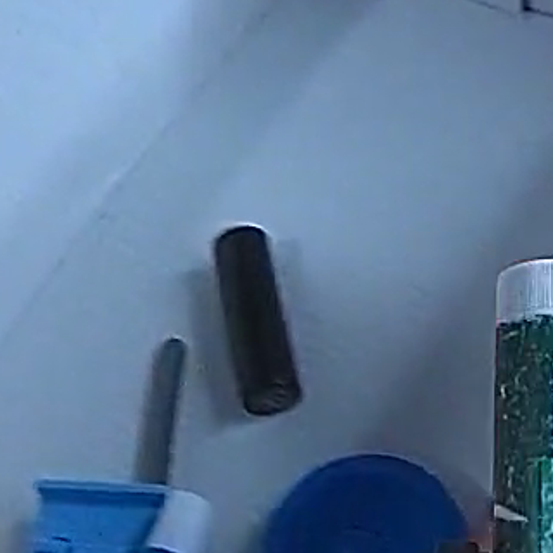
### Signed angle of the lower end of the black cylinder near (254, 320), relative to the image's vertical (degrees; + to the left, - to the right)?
-11

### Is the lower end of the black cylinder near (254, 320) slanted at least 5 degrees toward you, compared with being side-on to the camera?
yes

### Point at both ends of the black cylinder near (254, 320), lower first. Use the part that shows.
(273, 414) and (237, 227)

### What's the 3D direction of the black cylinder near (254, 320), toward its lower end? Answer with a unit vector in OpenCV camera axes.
x=0.17, y=0.84, z=-0.52

